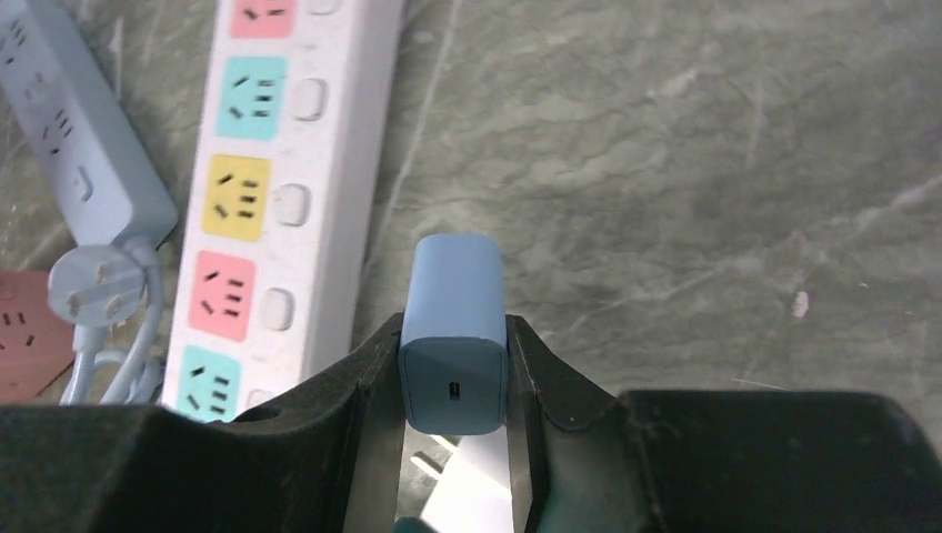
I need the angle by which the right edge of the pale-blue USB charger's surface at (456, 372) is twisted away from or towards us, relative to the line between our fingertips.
0 degrees

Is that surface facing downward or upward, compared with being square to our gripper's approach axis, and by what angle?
17 degrees up

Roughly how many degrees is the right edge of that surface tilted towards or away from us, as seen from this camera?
4 degrees towards

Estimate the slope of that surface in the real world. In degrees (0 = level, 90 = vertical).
39 degrees

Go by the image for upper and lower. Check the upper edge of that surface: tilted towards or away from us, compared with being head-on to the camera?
Towards

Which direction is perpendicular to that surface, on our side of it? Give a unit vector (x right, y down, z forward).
[-0.03, 0.54, -0.84]

